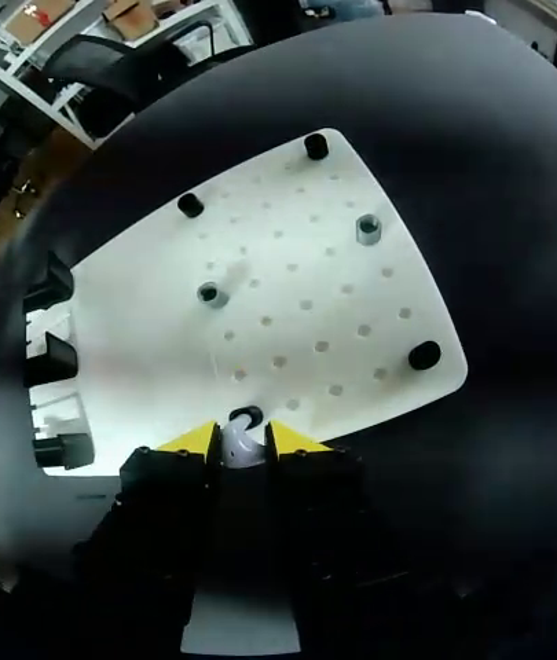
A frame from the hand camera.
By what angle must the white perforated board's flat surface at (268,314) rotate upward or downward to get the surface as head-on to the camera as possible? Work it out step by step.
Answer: Normal (right, down, forward): [-0.26, -0.17, -0.95]
Result: Turn it down by 13 degrees.
